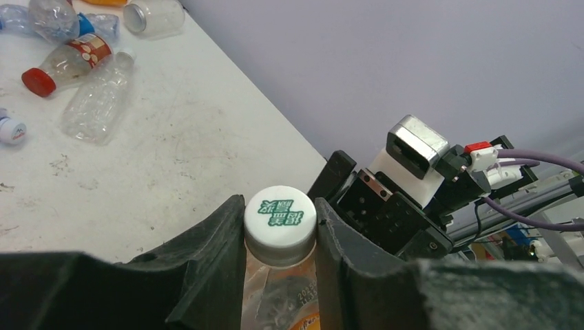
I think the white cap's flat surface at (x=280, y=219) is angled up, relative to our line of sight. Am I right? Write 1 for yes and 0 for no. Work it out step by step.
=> Normal (right, down, forward): [0.01, -0.64, -0.77]
Result: 1
